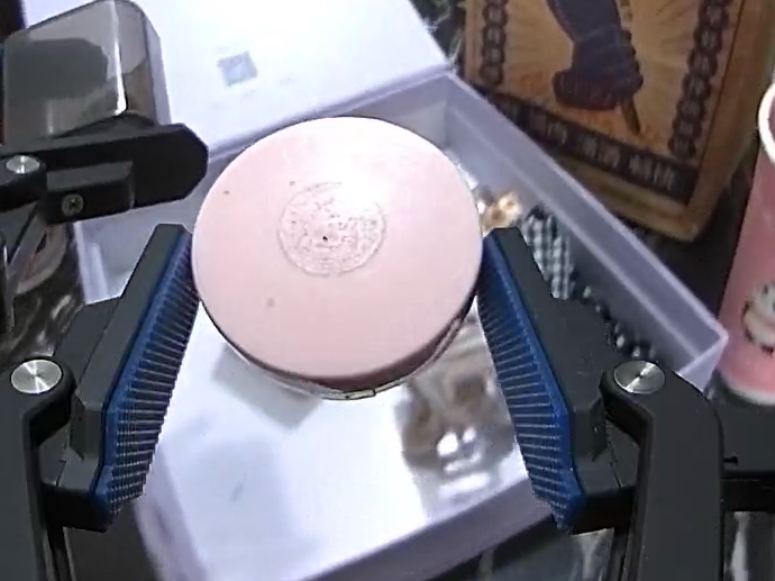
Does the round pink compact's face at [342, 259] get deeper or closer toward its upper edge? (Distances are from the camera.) deeper
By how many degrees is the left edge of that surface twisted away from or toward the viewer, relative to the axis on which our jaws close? away from the viewer by 5 deg
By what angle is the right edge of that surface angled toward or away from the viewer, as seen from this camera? toward the viewer by 5 deg
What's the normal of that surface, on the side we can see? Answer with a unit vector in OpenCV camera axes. x=-0.02, y=-0.29, z=-0.96
